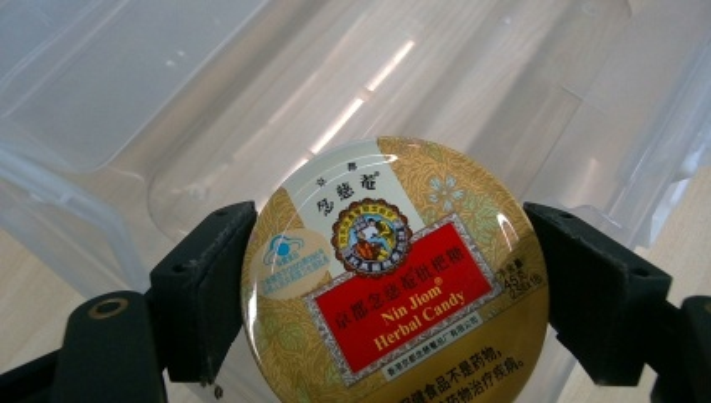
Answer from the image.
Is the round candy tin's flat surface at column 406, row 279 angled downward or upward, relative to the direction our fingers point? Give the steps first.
Normal (right, down, forward): [0.04, -0.15, -0.99]
Fingers: [0.00, -0.30, 0.95]
Result: upward
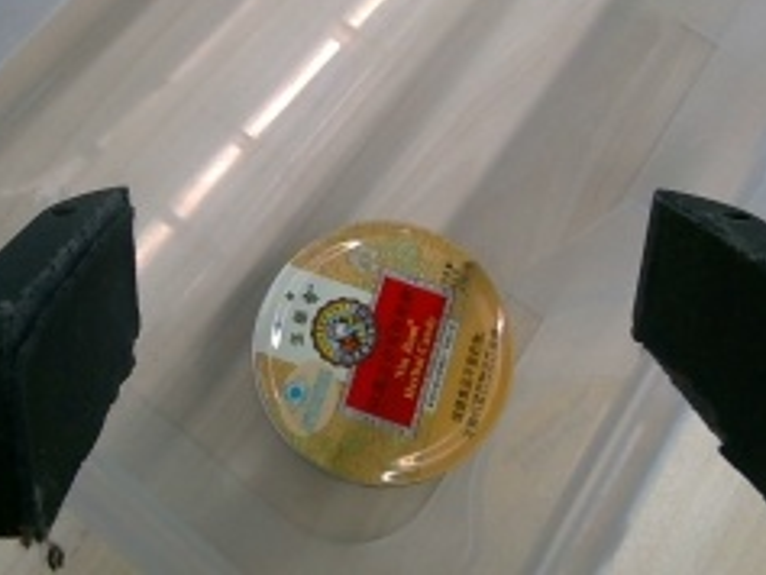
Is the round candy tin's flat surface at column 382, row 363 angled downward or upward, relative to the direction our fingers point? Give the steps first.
Normal (right, down, forward): [0.12, -0.16, -0.98]
Fingers: [-0.07, -0.43, 0.90]
Result: upward
